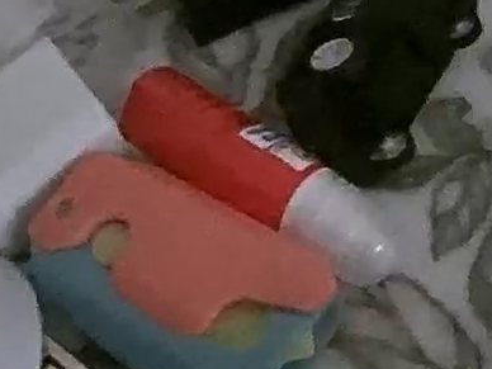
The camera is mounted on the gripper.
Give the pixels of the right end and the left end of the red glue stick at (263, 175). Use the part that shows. (400, 257) and (126, 94)
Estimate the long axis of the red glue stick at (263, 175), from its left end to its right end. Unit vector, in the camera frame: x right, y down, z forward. [0.80, 0.48, -0.36]
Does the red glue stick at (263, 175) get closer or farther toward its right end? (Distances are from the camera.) Closer.
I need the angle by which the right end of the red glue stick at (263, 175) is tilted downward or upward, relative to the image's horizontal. Down by 31°.
